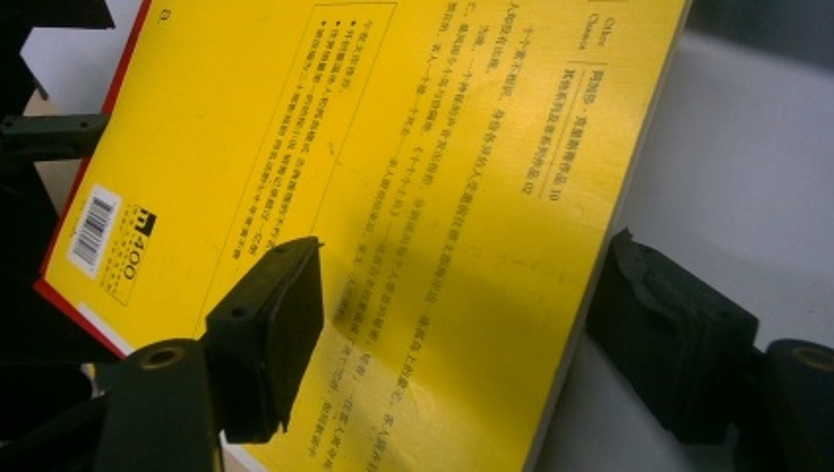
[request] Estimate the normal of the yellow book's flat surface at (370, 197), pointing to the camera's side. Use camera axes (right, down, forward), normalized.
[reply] (-0.46, -0.14, -0.87)
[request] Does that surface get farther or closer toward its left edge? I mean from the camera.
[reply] Farther
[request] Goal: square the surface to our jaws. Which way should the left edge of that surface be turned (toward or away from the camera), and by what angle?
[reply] Turn it toward the camera by 28 deg
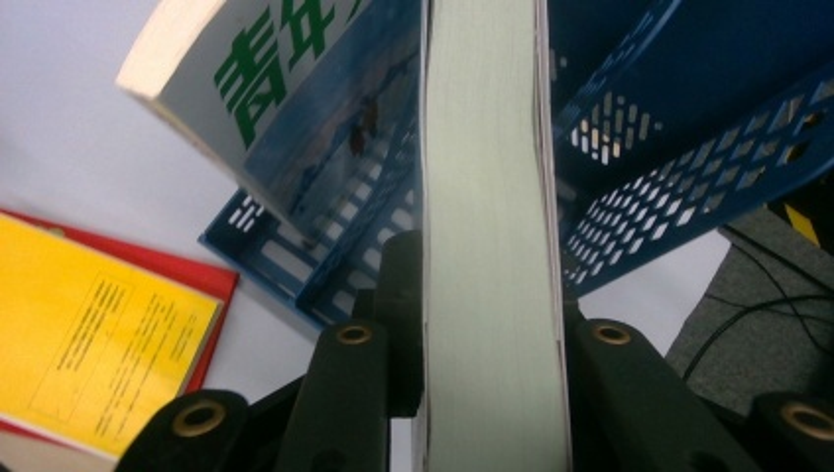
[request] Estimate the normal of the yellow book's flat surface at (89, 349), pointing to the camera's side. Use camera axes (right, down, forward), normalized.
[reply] (0.07, -0.15, -0.99)
